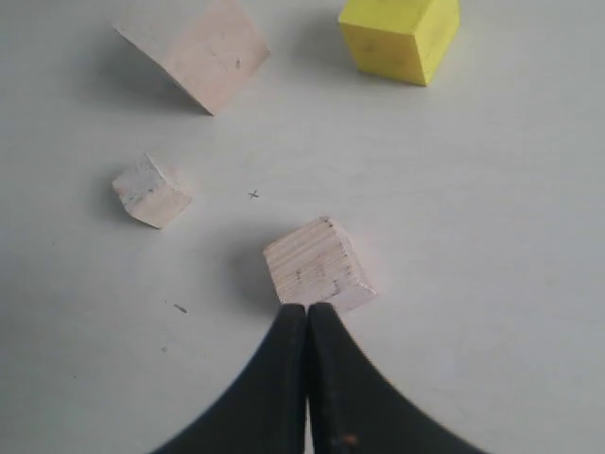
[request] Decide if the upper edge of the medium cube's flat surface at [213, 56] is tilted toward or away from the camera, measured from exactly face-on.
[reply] toward
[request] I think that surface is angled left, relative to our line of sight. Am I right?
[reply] no
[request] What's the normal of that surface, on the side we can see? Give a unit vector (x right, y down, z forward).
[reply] x=0.67, y=0.62, z=-0.41
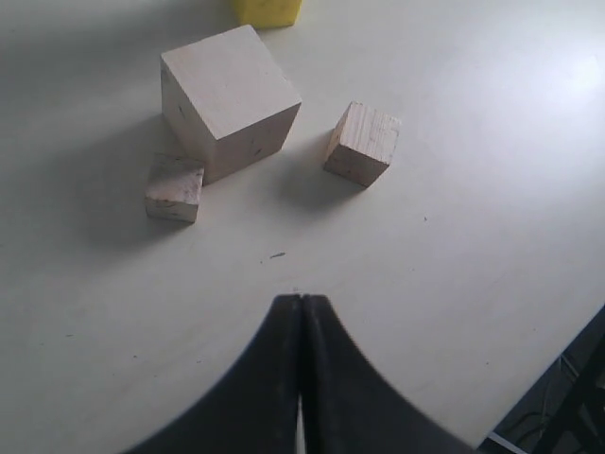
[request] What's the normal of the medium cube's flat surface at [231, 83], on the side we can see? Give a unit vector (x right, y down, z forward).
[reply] x=0.25, y=-0.31, z=-0.92
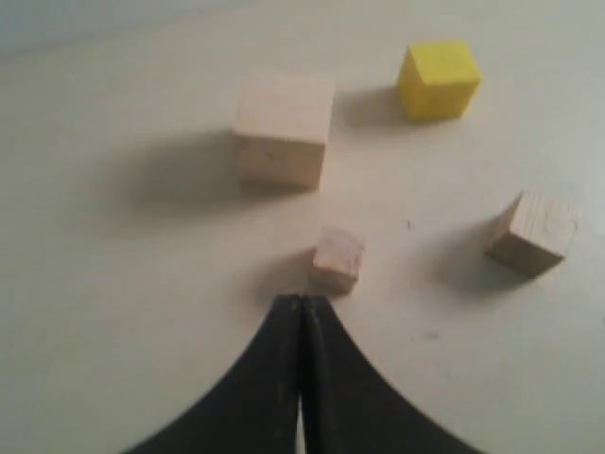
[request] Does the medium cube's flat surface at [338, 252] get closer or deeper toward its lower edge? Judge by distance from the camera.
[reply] closer
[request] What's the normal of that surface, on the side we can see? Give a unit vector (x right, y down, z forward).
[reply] x=0.04, y=-0.49, z=-0.87
